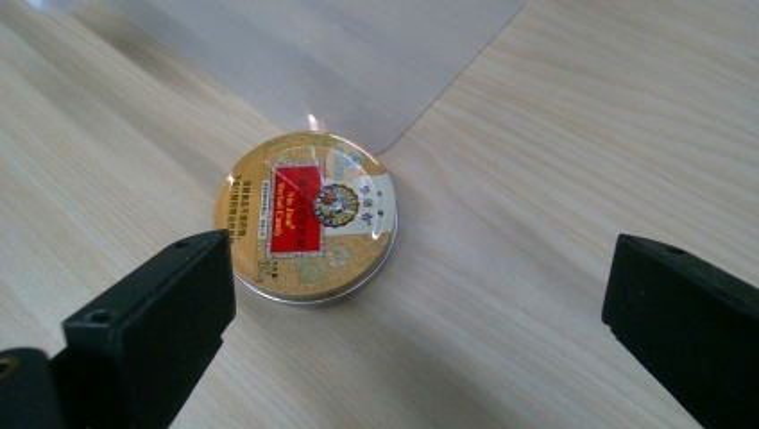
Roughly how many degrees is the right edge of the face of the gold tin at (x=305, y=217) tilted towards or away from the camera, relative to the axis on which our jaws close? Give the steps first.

Normal (right, down, forward): [0.00, -0.41, -0.91]
Line between the fingertips: [1.00, 0.01, 0.01]
Result: 0°

